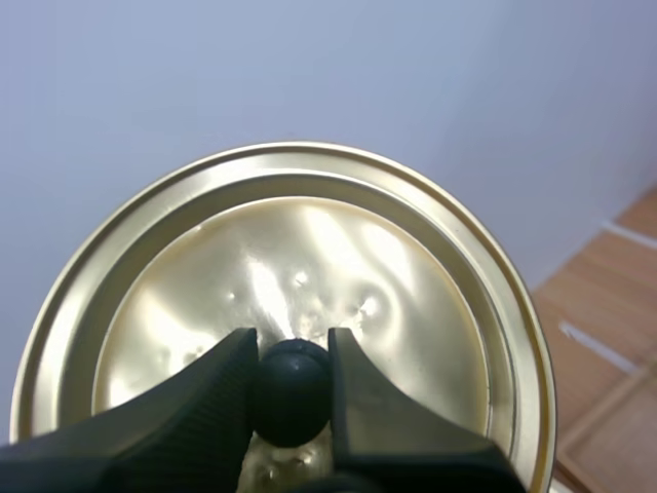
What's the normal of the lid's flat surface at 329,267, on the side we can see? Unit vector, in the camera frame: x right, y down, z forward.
[0.00, -0.23, -0.97]
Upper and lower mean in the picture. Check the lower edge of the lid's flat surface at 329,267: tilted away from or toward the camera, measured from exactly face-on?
Toward.
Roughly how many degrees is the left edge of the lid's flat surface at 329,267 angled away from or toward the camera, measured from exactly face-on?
0°.
